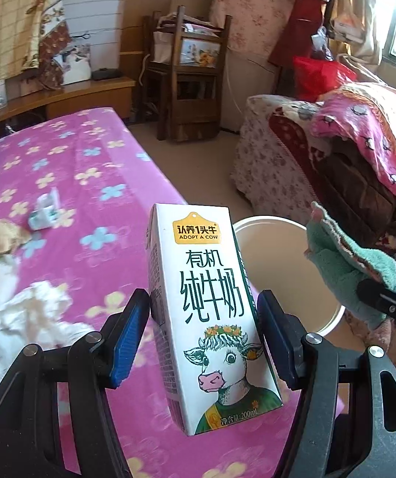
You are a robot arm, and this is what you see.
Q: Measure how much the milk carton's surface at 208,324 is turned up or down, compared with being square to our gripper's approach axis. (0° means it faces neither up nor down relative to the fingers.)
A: up by 44 degrees
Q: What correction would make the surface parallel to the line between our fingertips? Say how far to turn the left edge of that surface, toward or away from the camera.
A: turn it away from the camera by 13 degrees
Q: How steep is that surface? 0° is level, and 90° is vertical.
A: 13 degrees
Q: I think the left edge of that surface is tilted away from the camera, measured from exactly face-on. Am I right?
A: no
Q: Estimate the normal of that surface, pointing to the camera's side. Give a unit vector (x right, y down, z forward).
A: [0.21, -0.47, -0.86]
